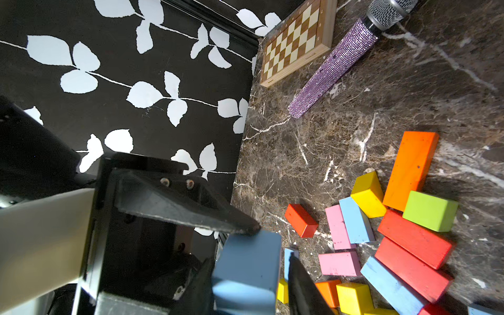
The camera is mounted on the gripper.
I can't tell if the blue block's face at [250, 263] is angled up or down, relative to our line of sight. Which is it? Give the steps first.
Normal (right, down, forward): (0.03, -0.91, -0.41)
Result: Up
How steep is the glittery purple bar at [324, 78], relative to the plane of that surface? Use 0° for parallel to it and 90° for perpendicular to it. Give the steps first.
Ends: upper [369, 28]; lower [291, 115]
Axis, lower to upper (right, down, forward): (0.43, -0.46, -0.78)
Other normal: (0.03, -0.91, -0.41)
Result: 48 deg
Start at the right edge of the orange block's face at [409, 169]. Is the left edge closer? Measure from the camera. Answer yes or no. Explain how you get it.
Normal (right, down, forward): (-0.88, -0.16, -0.45)
Result: No
